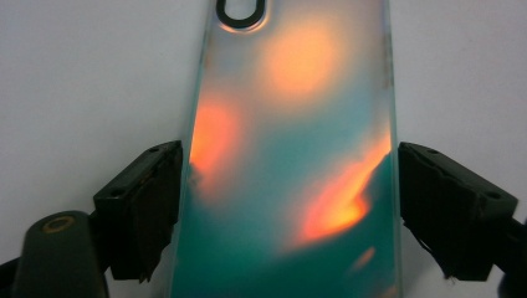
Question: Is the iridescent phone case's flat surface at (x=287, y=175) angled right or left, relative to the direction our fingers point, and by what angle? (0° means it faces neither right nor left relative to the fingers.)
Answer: Right by 1°.

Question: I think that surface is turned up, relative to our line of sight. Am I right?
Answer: Yep.

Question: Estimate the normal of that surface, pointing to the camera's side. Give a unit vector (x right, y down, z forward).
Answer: x=0.01, y=-0.25, z=-0.97

